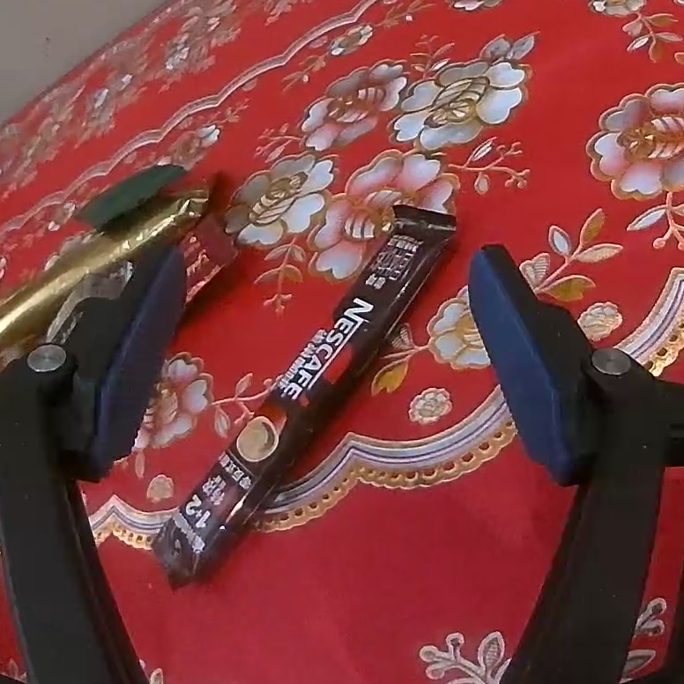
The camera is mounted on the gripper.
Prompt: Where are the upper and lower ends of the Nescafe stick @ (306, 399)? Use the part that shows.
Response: (437, 206) and (161, 575)

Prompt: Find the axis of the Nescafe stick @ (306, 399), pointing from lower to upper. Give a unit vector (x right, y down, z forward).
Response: (0.56, -0.82, 0.10)

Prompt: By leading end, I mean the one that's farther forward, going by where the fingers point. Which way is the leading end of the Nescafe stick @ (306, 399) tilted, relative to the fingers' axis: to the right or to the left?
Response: to the right

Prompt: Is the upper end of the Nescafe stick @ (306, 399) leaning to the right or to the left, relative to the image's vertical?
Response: to the right

